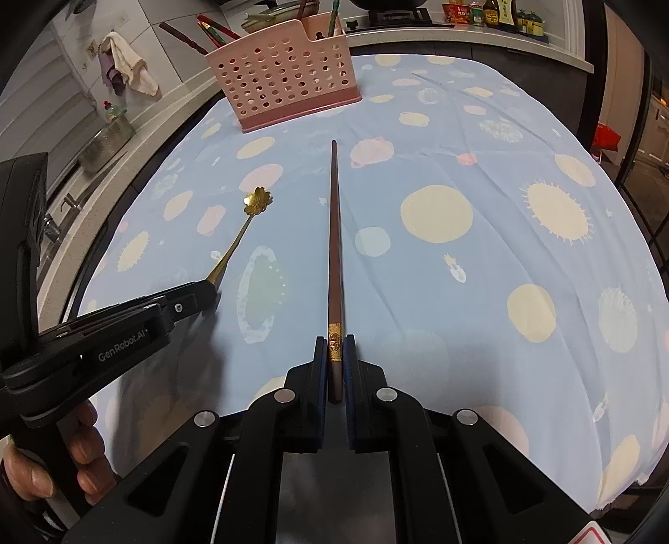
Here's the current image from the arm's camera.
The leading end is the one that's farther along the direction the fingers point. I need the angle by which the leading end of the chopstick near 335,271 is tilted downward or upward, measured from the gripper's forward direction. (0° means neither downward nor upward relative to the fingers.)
upward by 40 degrees
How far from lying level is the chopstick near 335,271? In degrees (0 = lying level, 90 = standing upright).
4 degrees
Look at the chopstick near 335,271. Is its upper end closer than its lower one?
no
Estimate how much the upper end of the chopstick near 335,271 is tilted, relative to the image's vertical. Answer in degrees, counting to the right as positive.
0
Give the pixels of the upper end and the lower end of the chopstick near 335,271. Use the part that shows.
334,140 and 336,403
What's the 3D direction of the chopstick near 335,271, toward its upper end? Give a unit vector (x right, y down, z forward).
[0.00, -0.80, 0.60]
